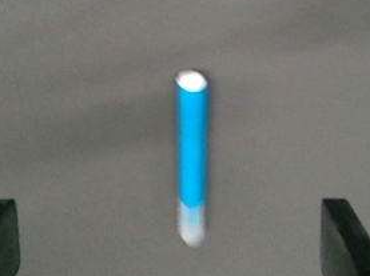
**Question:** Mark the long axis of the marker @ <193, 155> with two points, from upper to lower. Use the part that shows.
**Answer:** <193, 70> and <193, 246>

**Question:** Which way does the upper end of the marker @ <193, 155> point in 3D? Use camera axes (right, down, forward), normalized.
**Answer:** x=-0.01, y=-0.77, z=-0.64

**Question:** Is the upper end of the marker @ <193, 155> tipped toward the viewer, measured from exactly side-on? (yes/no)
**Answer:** yes

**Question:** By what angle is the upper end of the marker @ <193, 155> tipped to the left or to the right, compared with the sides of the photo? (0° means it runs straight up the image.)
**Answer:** 0 deg

